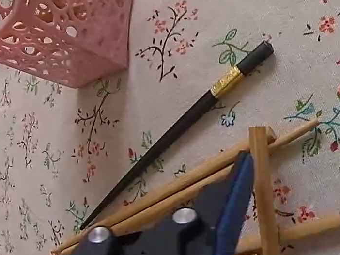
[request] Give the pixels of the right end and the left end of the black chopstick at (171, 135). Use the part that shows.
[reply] (270, 44) and (80, 230)
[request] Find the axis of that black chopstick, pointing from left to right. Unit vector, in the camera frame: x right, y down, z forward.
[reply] (0.66, -0.63, -0.42)
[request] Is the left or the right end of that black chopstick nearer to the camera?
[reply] right
